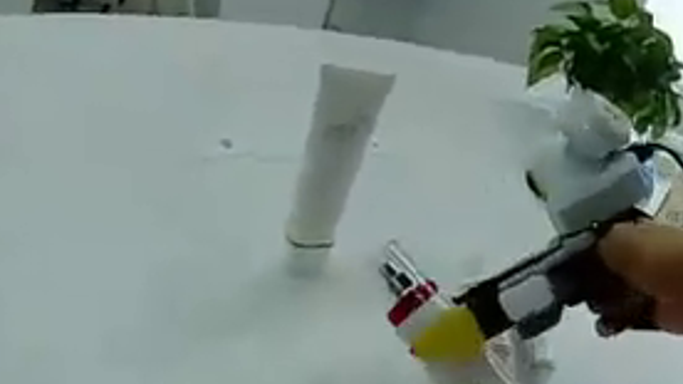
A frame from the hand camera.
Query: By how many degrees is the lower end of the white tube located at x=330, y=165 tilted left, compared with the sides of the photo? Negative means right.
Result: 17
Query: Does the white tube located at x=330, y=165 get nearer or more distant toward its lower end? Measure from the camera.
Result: More distant
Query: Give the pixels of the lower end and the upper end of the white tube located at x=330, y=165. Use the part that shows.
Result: x=300, y=265 and x=359, y=65
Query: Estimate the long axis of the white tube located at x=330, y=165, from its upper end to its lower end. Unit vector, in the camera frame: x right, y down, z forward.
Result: [-0.27, 0.86, 0.43]
